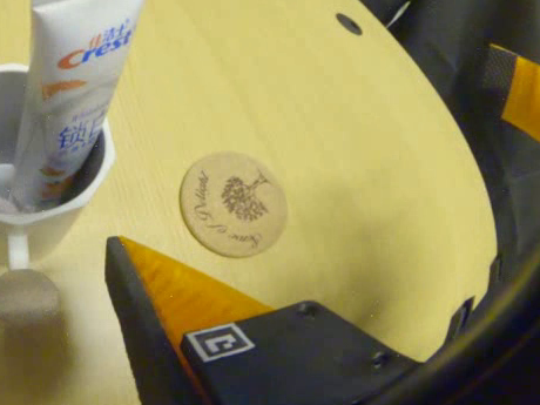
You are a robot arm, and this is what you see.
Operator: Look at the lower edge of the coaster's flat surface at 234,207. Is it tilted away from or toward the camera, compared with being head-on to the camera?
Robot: toward the camera
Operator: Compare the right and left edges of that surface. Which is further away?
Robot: the right edge
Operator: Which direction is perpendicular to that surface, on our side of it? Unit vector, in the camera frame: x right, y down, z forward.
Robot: [0.58, -0.35, -0.73]
